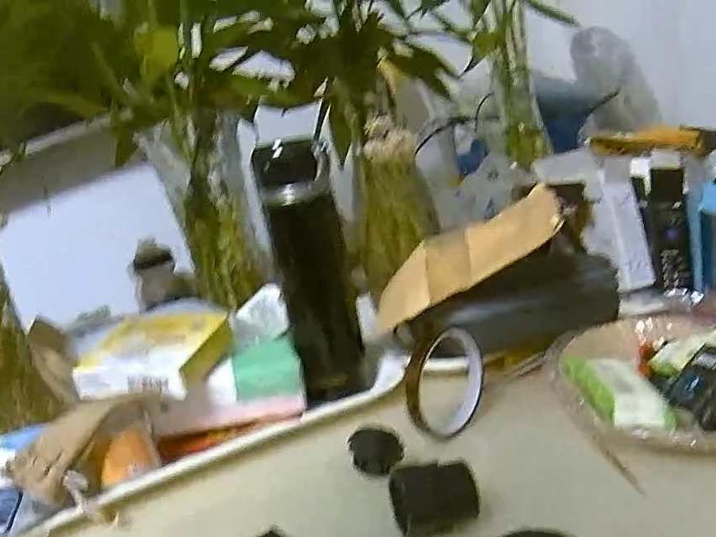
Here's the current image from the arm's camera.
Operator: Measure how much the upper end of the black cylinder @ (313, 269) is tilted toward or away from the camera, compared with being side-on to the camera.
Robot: Toward by 11 degrees
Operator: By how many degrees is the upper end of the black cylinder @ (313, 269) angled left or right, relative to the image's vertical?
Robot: Left by 11 degrees
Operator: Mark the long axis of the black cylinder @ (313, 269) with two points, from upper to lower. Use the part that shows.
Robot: (285, 140) and (337, 400)
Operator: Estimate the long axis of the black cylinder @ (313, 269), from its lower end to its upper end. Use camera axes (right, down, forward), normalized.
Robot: [-0.15, -0.97, -0.19]
